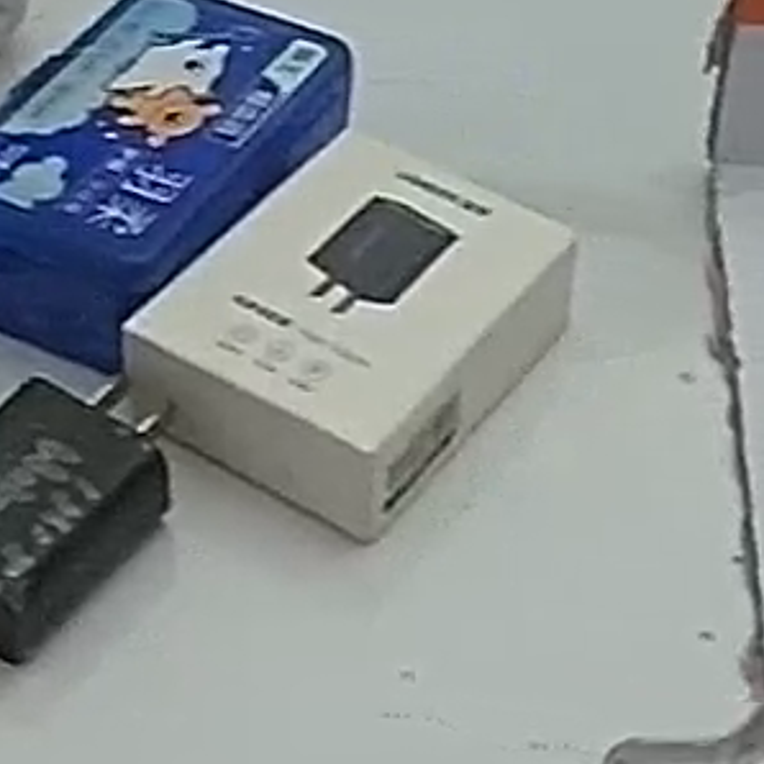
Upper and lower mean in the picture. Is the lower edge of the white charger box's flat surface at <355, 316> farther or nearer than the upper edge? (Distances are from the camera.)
nearer
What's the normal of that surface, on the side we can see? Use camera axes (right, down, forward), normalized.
(0.03, -0.68, -0.73)
